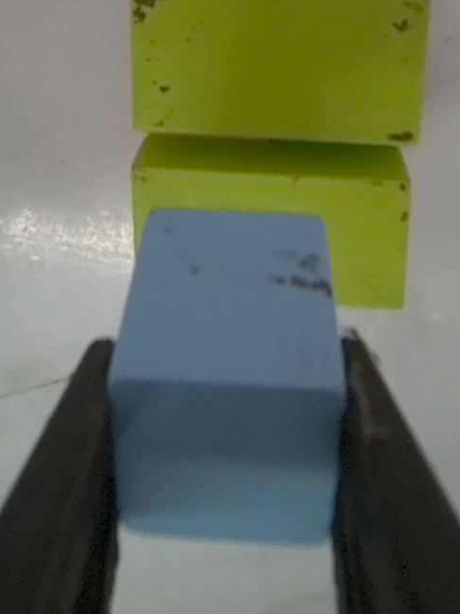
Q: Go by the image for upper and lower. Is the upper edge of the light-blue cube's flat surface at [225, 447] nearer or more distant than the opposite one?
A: nearer
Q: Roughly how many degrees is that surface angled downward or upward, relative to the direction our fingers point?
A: 16 deg upward
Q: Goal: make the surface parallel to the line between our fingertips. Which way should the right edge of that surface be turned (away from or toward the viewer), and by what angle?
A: turn it 2 deg away from the viewer
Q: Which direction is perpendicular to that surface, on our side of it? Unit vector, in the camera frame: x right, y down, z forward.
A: [-0.01, 0.56, -0.83]
